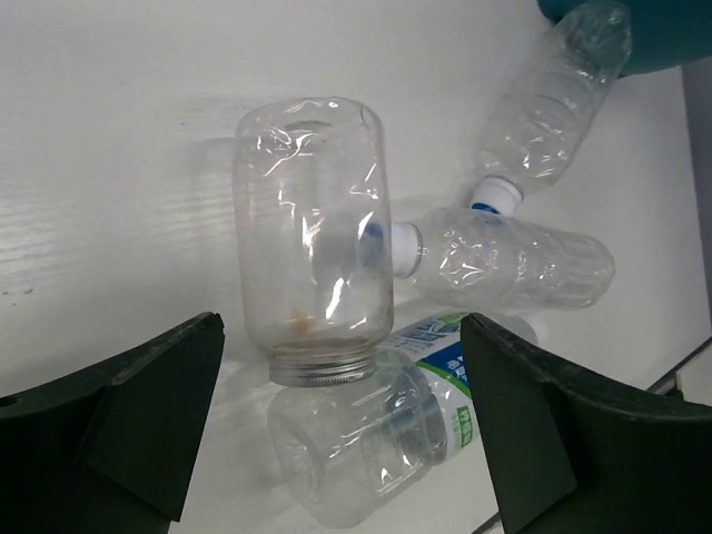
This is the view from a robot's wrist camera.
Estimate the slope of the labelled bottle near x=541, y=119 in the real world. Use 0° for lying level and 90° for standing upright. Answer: 9°
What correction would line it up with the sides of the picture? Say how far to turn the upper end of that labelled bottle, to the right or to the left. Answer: turn it 32° to the left
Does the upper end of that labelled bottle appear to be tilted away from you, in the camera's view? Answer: yes
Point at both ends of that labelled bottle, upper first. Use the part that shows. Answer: x=615, y=1 and x=483, y=213
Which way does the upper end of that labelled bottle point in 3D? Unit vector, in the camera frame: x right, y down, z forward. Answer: (0.55, -0.80, 0.23)
